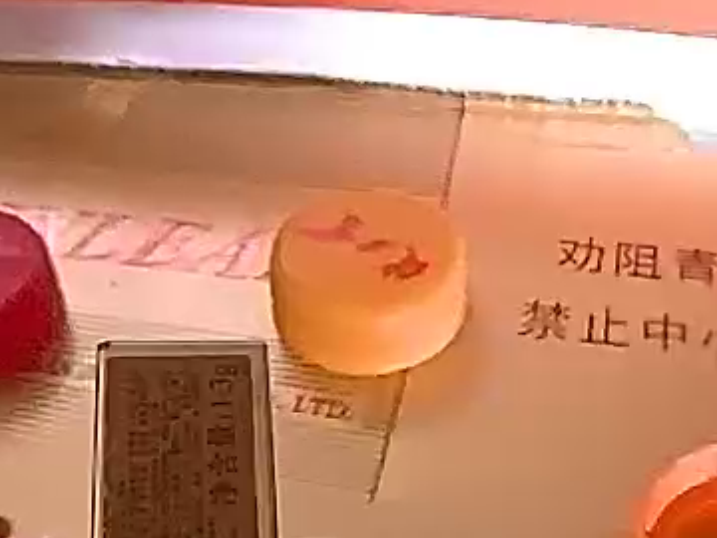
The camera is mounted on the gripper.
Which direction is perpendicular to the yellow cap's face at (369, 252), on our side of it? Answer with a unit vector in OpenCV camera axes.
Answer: x=-0.09, y=-0.65, z=-0.75
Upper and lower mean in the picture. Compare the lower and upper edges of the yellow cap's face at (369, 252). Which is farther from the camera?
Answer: upper
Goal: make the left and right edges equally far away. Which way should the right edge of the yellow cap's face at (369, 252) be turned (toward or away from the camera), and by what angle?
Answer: turn it 6° away from the camera
